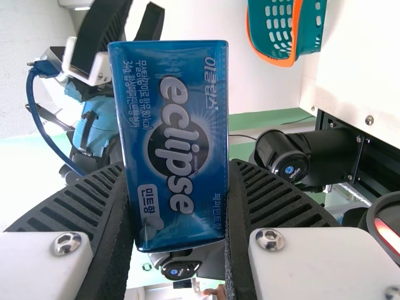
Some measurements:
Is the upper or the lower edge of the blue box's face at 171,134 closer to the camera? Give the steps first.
Normal (right, down, forward): [0.15, 0.26, -0.95]
Result: the upper edge
